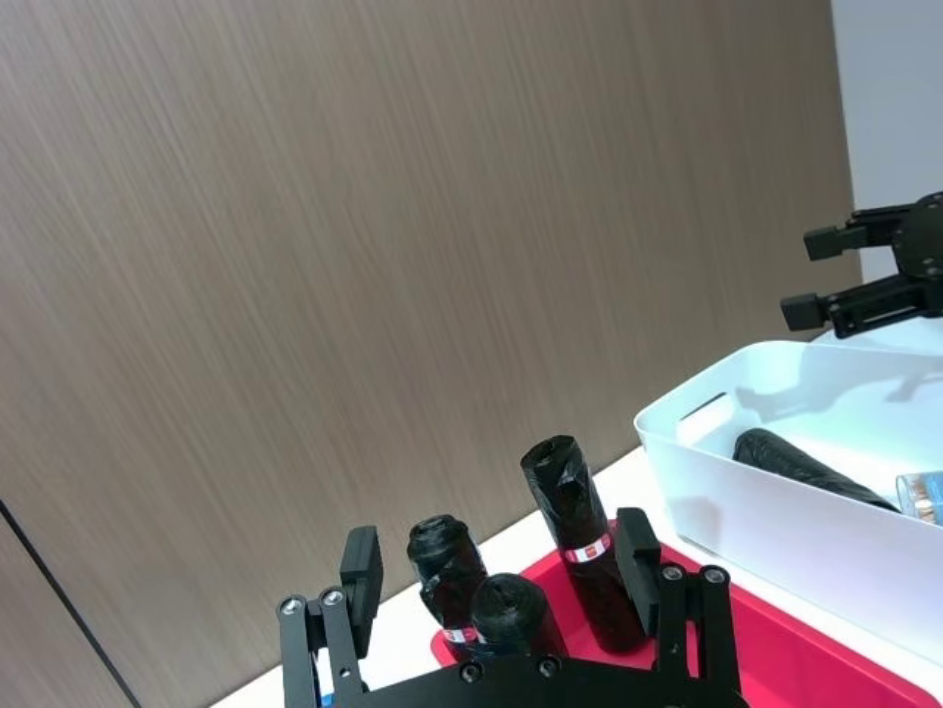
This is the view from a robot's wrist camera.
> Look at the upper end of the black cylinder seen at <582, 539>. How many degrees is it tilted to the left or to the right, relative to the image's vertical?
20° left.
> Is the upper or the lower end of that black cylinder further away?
Lower.
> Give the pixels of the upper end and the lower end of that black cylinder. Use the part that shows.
<545, 439> and <623, 652>
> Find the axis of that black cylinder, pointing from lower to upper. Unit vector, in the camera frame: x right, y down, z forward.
x=-0.35, y=-0.93, z=-0.15
